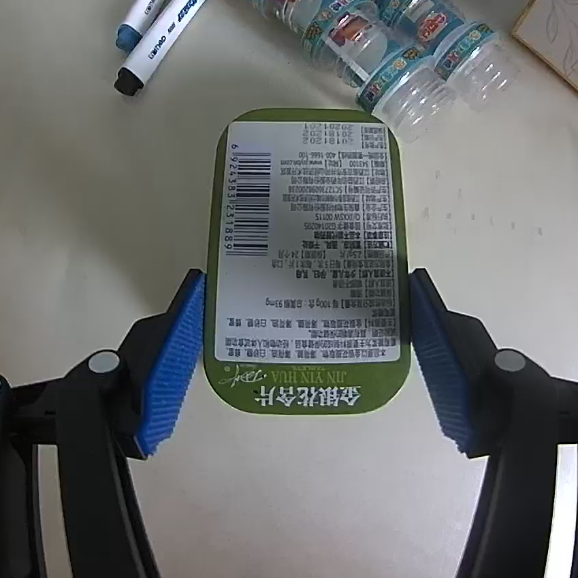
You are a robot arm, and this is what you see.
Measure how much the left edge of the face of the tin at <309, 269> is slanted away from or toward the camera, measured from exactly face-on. 0 deg
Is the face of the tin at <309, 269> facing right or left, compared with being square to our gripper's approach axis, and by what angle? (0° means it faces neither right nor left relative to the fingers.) left by 1 deg
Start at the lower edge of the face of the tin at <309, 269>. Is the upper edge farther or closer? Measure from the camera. farther
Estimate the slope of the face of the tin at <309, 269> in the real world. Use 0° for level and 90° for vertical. 3 deg
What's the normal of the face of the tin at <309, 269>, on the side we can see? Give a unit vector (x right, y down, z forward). x=-0.04, y=-0.13, z=-0.99
